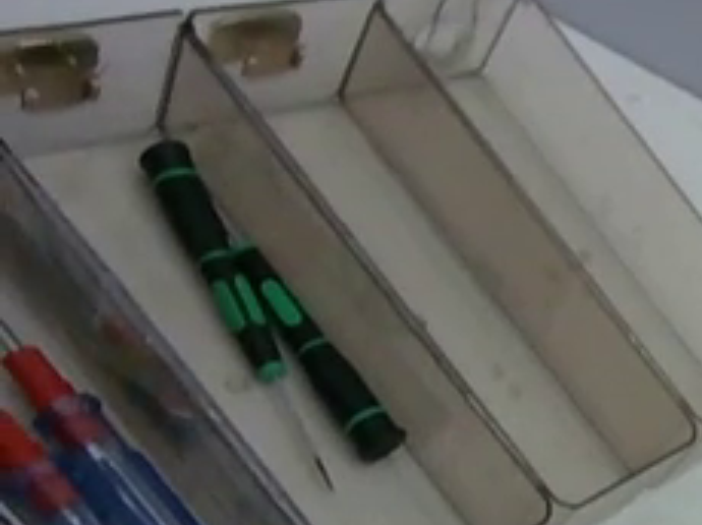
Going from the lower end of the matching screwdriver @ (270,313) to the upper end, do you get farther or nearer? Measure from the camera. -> farther
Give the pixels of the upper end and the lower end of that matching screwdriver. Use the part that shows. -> (135,154) and (388,454)
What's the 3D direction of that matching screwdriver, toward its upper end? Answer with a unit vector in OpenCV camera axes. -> x=-0.56, y=-0.75, z=0.35
